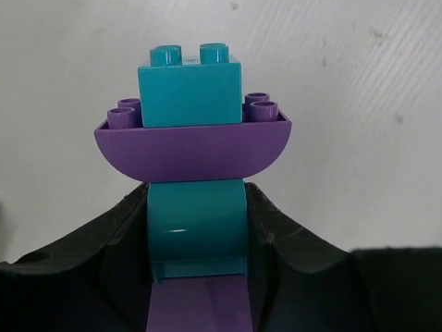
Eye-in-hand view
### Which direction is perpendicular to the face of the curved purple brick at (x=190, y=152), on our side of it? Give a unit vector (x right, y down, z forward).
[0.05, 0.46, -0.89]

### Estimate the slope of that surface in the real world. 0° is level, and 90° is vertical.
8°

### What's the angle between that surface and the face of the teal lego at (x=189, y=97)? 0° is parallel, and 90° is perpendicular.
8°

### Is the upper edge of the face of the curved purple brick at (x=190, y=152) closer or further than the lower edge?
closer

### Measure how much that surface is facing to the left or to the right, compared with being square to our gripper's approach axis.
to the right by 2°

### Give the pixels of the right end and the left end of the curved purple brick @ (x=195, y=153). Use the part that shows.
(x=292, y=149) and (x=95, y=157)

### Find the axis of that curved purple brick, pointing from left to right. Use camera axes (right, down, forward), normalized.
[1.00, -0.04, 0.04]

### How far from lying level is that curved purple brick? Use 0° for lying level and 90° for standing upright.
4°

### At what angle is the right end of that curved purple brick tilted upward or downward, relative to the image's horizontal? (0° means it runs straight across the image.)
upward by 2°

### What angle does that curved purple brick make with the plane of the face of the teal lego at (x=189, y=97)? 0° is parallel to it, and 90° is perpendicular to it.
0°

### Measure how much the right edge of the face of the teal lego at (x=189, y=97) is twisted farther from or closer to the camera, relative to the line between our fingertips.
farther from the camera by 2°

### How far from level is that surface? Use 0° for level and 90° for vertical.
5°

